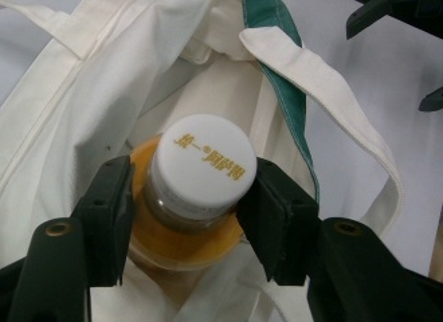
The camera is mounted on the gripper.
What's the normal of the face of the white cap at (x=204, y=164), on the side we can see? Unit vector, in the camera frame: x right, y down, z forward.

[0.29, -0.32, -0.90]

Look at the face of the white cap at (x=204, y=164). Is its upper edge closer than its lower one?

No

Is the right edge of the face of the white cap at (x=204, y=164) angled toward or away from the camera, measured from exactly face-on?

Away

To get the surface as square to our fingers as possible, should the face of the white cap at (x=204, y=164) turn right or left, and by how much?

Turn it left by 7°

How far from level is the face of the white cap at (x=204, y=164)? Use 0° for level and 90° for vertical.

2°

